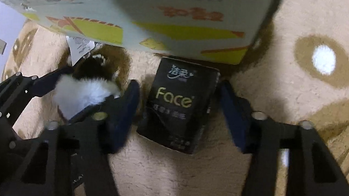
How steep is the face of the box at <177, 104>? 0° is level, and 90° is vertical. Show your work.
Normal (right, down, forward): x=-0.27, y=-0.09, z=-0.96
Up: x=-0.25, y=-0.06, z=-0.97
Result: 2 deg
